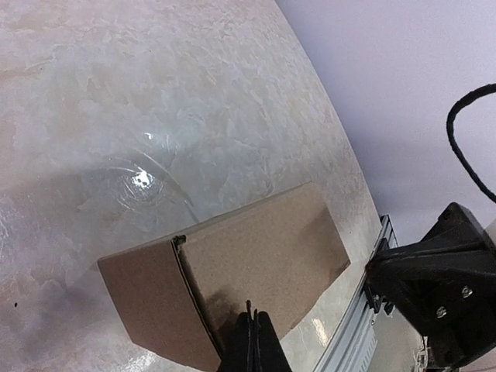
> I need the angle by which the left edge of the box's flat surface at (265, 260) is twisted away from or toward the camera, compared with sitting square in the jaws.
44° toward the camera
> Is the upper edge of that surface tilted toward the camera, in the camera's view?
No
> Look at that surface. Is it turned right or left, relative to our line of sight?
Right
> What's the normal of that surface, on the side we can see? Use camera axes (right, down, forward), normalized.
x=0.69, y=-0.32, z=-0.65
